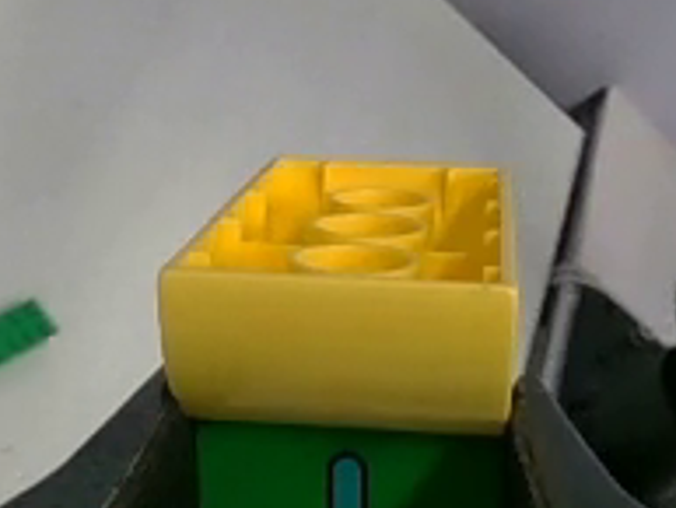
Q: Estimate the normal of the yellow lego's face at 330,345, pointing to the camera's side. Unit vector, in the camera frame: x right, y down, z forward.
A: x=-0.09, y=0.43, z=-0.90
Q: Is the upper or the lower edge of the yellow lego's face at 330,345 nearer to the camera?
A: Upper.
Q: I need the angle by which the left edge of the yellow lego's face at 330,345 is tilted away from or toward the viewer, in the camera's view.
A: 6 deg away.
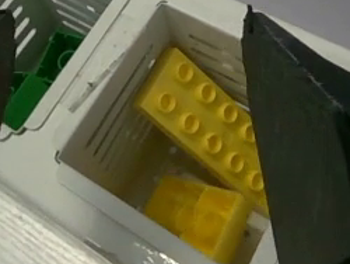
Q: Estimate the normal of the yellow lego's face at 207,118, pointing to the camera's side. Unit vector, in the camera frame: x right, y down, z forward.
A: x=0.50, y=0.10, z=-0.86
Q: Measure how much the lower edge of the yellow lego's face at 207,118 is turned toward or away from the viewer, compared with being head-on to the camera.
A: 5 deg away.
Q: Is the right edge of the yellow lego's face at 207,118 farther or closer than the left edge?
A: Farther.
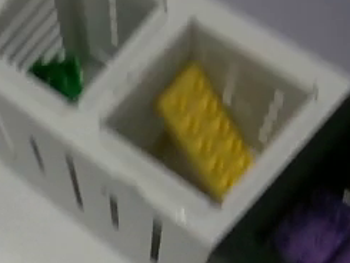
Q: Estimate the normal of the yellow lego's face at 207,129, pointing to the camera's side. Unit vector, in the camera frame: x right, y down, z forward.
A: x=0.53, y=0.04, z=-0.85
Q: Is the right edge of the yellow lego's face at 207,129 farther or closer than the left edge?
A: Farther.
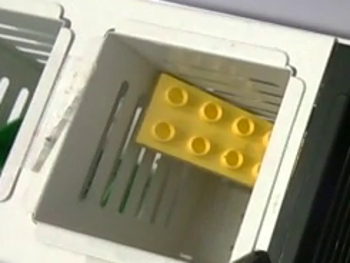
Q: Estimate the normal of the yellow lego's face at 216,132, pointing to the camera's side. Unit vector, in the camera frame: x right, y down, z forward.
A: x=0.25, y=-0.11, z=-0.96
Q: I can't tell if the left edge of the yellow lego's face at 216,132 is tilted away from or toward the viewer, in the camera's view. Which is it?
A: Toward.
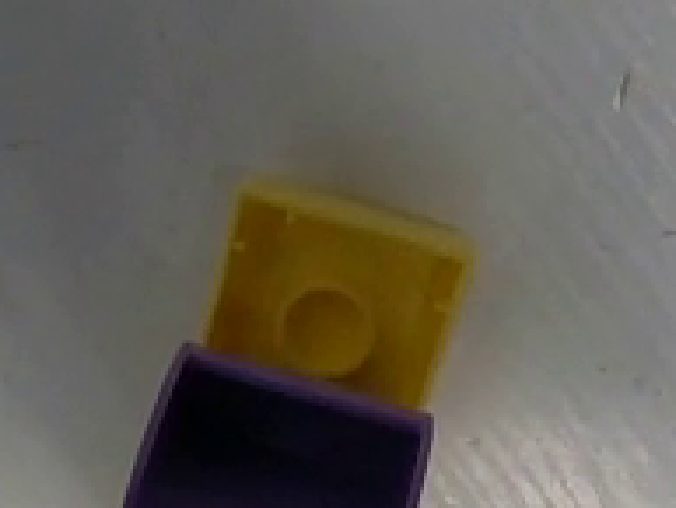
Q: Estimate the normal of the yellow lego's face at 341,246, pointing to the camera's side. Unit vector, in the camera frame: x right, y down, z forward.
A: x=-0.14, y=0.20, z=-0.97
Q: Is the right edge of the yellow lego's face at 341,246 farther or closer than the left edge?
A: Closer.
